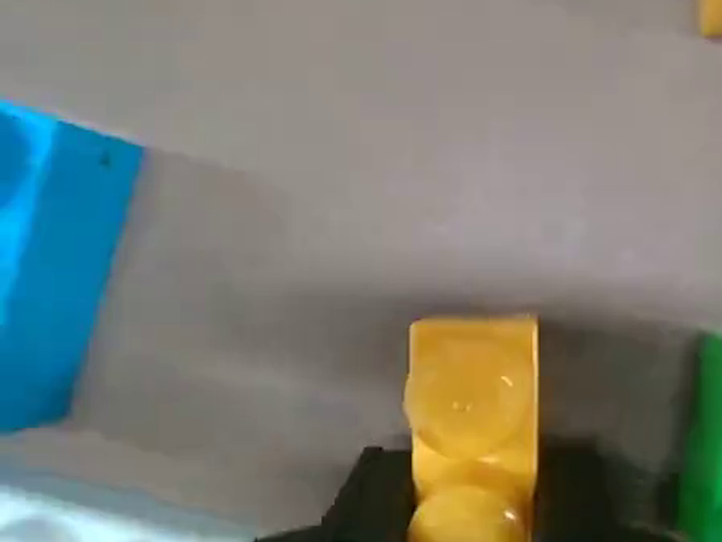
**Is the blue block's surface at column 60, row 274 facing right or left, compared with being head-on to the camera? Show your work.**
Normal (right, down, forward): x=0.91, y=0.28, z=-0.29
Result: Right

